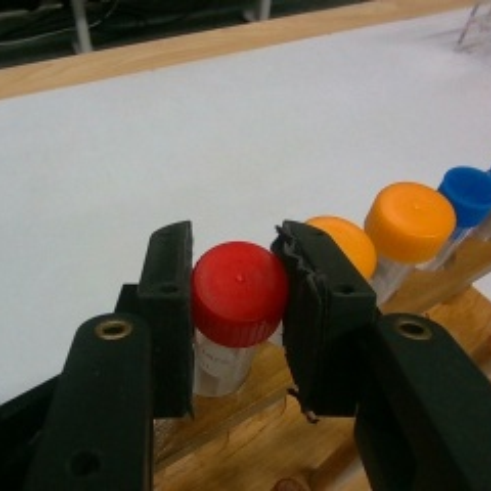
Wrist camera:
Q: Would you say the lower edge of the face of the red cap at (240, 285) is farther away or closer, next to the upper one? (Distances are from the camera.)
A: closer
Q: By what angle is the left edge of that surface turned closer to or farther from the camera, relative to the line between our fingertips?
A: closer to the camera by 3°
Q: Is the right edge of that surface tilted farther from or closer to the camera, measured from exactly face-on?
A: farther from the camera
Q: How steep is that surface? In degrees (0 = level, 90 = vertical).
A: 4°
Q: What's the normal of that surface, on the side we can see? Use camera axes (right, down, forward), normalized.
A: [0.15, -0.61, -0.78]
